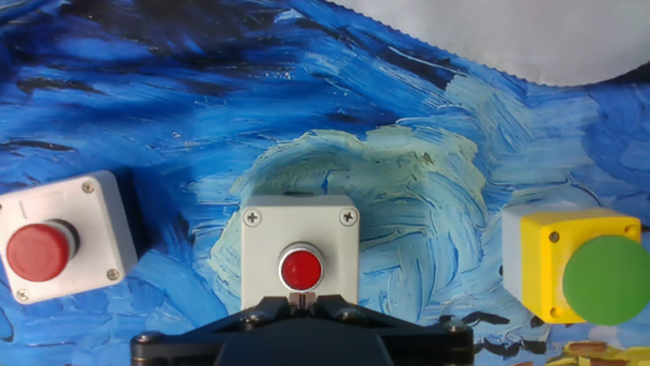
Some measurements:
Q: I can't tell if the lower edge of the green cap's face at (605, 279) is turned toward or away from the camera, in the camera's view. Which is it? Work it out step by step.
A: Normal (right, down, forward): (0.02, 0.16, -0.99)
Result: away from the camera
